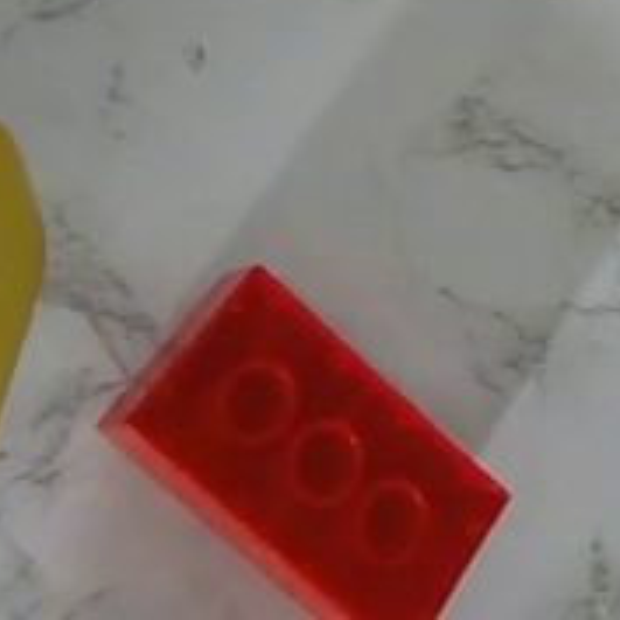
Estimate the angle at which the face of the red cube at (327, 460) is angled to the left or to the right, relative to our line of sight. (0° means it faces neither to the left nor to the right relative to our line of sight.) To the right by 23 deg
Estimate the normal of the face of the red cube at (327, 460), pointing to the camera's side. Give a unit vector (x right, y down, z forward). [0.38, -0.09, -0.92]
